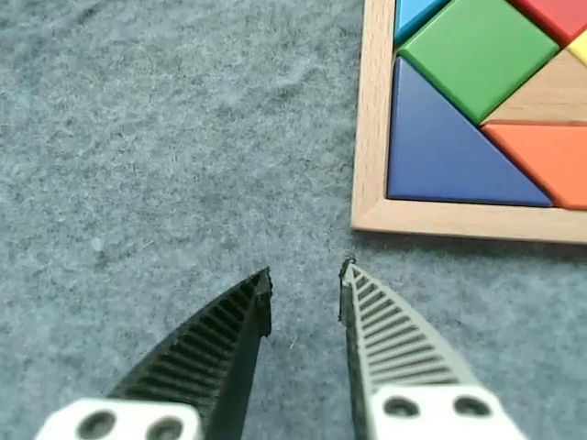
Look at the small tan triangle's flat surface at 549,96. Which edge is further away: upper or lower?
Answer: the upper edge
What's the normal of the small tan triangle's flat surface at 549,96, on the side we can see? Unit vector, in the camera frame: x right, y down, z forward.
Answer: x=-0.13, y=-0.12, z=-0.98
